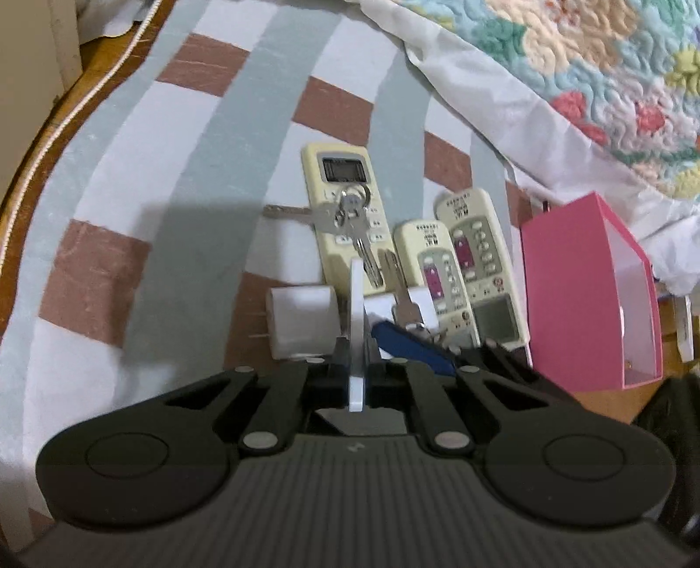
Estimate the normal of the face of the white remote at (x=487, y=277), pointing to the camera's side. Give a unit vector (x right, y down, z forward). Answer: [-0.65, 0.04, -0.76]
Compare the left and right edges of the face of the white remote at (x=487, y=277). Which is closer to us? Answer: right
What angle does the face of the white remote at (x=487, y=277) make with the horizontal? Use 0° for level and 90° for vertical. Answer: 68 deg
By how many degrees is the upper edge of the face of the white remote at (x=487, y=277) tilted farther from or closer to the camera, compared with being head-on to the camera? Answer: 2 deg closer
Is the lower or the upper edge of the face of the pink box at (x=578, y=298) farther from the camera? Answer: upper
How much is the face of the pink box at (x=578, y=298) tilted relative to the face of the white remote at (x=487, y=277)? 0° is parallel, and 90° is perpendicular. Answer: 30 deg
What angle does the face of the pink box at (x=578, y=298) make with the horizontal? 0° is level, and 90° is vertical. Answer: 89 deg
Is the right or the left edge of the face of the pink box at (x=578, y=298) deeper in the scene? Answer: left
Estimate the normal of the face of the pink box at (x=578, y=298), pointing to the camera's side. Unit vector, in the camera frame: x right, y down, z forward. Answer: [-0.90, -0.21, -0.38]
